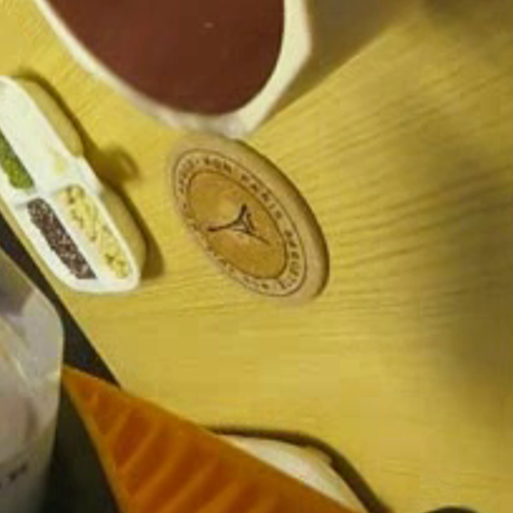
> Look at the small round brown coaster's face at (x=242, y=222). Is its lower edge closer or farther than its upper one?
Farther
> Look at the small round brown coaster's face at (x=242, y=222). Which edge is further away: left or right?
The left edge
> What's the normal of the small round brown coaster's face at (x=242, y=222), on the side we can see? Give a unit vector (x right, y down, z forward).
x=-0.65, y=0.59, z=-0.49
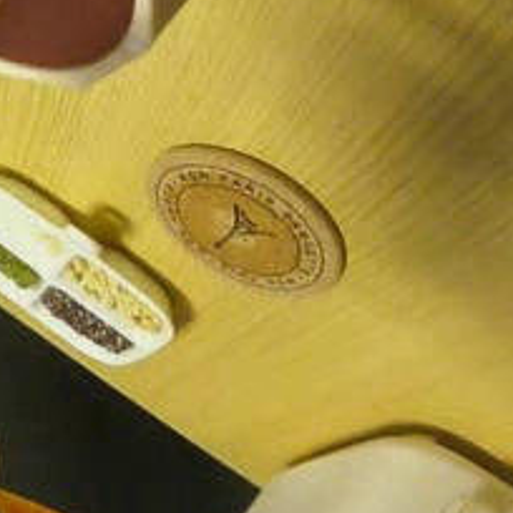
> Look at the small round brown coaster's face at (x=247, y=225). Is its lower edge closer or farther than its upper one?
Farther
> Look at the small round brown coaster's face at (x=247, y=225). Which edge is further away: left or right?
The left edge
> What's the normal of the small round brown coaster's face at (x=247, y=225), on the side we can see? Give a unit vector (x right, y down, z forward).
x=-0.43, y=0.76, z=-0.48
